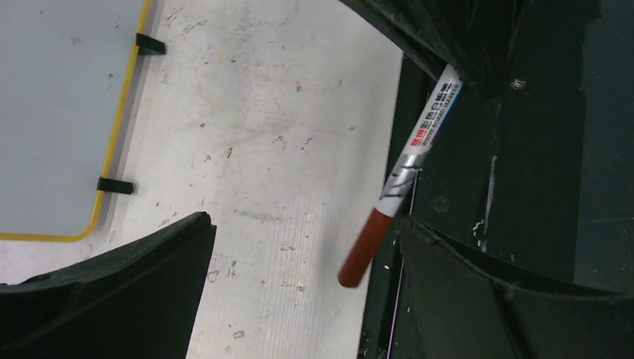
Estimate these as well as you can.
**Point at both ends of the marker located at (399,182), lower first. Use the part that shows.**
(346,288) and (455,67)

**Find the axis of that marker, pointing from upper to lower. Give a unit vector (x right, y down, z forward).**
[-0.40, 0.90, 0.17]

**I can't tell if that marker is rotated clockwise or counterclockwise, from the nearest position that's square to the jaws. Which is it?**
clockwise

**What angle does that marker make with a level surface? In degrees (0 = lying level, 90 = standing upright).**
15°

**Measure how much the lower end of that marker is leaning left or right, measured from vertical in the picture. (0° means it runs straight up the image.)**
left by 26°

